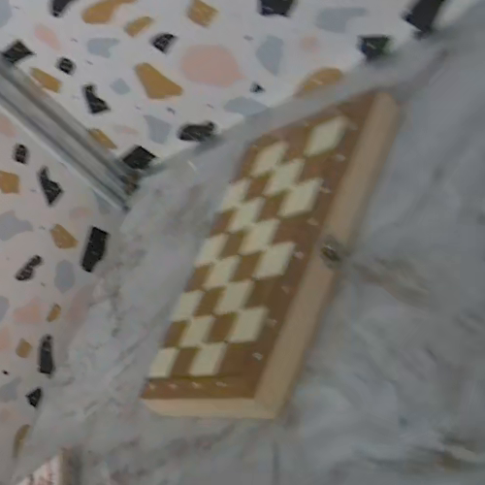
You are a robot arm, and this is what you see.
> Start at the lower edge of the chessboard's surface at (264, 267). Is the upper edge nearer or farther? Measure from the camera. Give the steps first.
Normal (right, down, forward): x=-0.61, y=-0.58, z=-0.55
Result: farther
